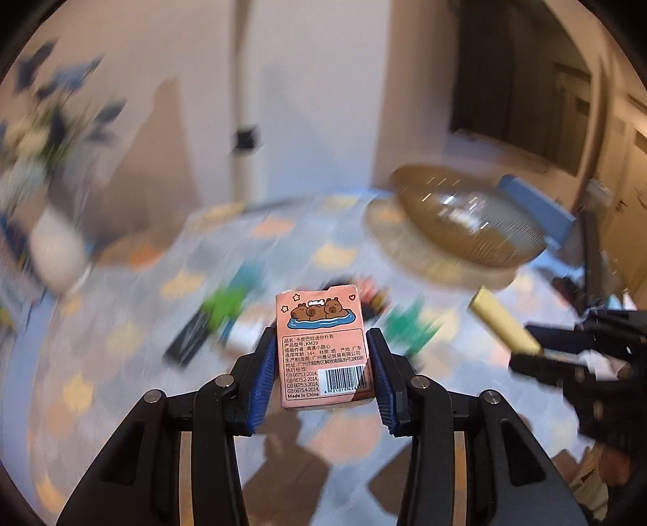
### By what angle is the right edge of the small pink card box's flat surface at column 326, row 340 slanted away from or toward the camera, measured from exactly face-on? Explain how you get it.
Normal (right, down, forward): [0.02, -0.59, -0.81]
Result: 2° away.

